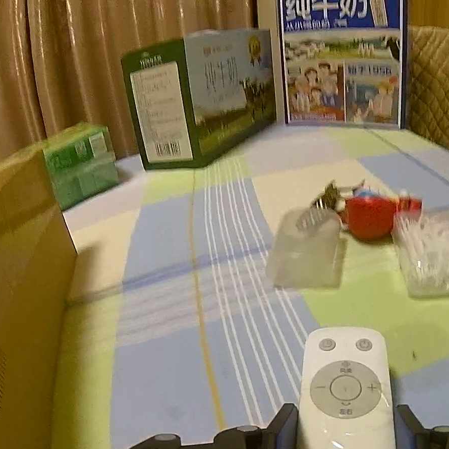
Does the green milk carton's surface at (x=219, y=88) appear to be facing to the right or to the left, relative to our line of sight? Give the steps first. Normal (right, down, forward): (0.85, 0.07, -0.52)
Result: Right.
